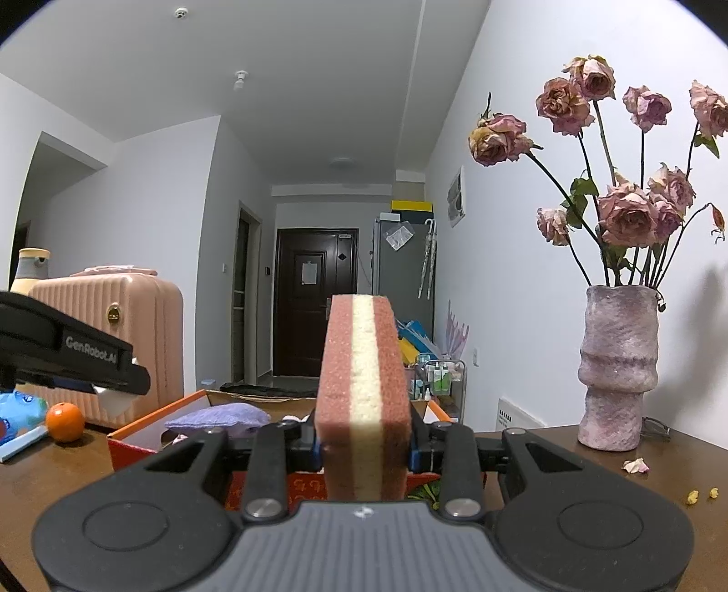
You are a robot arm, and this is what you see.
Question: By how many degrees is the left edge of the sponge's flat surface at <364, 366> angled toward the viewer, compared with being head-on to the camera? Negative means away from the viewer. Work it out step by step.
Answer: Normal (right, down, forward): x=0.00, y=-0.91, z=-0.42
Result: 0

